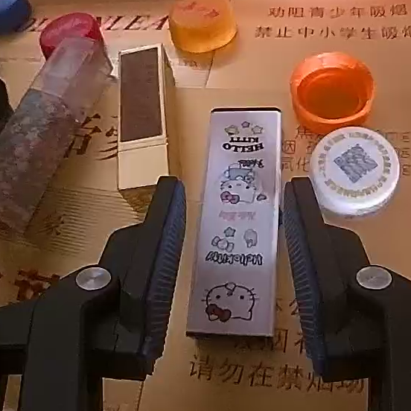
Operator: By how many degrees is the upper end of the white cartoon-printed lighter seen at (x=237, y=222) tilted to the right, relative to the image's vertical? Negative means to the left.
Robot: 2
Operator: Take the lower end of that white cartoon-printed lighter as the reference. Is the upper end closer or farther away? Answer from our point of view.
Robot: farther away
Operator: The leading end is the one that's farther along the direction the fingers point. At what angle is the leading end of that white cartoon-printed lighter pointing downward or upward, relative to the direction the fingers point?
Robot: up by 37 degrees
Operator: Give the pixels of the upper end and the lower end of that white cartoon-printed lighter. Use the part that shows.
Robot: (x=241, y=105) and (x=234, y=338)
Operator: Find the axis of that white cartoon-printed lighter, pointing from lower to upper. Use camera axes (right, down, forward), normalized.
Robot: [0.06, -0.93, 0.36]
